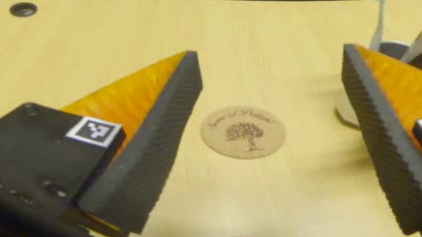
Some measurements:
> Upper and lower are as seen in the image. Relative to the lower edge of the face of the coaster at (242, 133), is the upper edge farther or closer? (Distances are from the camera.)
Farther
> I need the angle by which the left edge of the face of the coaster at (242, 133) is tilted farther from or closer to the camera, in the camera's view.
4° closer to the camera
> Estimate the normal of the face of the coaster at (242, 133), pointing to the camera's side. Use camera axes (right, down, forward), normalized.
[0.01, -0.60, -0.80]
